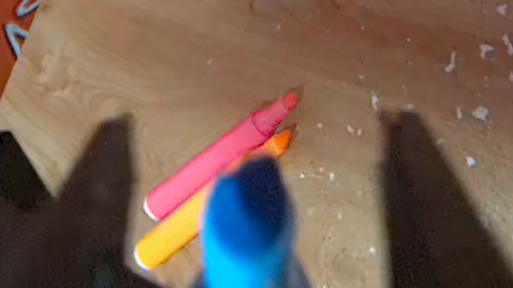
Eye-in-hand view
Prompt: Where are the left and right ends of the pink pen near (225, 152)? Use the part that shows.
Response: (146, 212) and (299, 97)

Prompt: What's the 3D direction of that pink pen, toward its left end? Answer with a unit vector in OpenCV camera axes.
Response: x=-0.66, y=0.41, z=0.63

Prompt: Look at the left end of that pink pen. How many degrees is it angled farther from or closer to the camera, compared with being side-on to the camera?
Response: Farther from the camera by 42°

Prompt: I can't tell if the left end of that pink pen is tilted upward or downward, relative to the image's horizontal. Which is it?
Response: Downward

